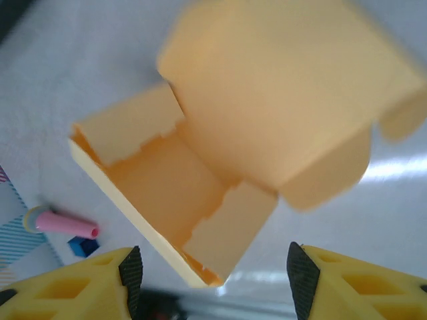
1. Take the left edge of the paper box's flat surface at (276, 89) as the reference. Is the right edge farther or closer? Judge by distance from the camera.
Closer.
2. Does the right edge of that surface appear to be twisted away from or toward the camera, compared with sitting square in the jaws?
Toward the camera.
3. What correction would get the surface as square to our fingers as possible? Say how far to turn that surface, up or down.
0 degrees.
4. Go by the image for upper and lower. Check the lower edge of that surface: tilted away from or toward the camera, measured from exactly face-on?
Away from the camera.
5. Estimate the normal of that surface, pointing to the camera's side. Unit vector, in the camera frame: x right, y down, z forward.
(-0.47, 0.39, -0.79)
